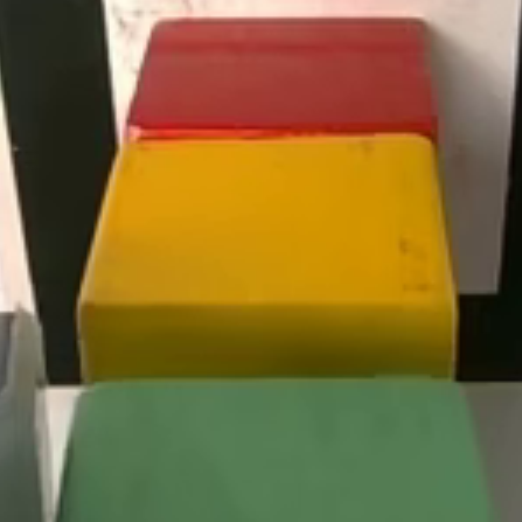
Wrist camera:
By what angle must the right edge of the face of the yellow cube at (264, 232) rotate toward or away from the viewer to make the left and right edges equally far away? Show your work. Normal (right, down, forward): [0.00, -0.86, -0.52]
Result: 0°
